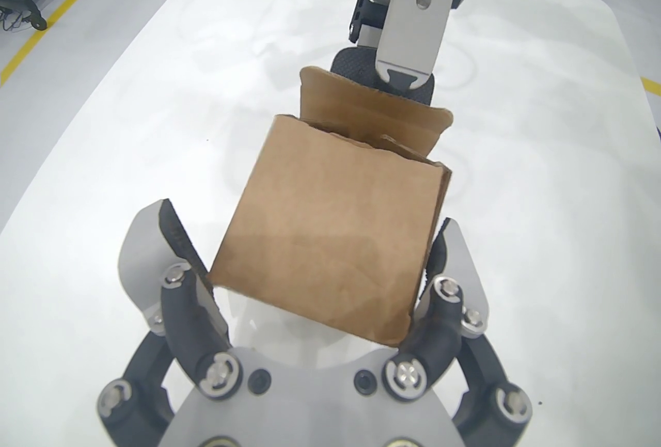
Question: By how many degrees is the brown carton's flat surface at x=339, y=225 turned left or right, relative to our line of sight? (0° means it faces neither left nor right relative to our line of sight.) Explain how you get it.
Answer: Normal (right, down, forward): (0.12, -0.31, -0.94)
Result: 9 deg right

